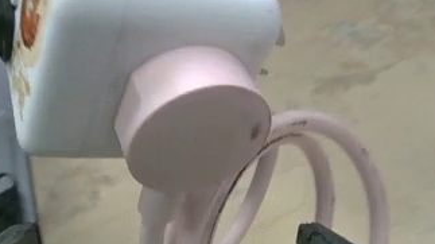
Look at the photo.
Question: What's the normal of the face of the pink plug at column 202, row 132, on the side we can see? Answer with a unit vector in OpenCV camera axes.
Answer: [0.31, 0.59, -0.74]

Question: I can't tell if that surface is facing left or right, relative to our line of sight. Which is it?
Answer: right

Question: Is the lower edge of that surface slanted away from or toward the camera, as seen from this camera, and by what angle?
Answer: 39 degrees away

